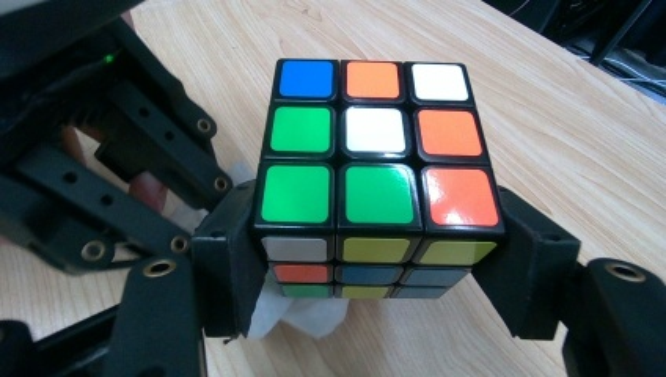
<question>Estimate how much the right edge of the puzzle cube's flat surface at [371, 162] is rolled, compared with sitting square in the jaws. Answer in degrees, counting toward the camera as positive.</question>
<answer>0</answer>
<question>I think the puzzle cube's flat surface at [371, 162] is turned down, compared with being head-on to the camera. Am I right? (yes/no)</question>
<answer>no</answer>
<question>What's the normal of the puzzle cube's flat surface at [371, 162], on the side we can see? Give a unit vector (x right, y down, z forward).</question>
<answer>[0.01, -0.48, -0.87]</answer>
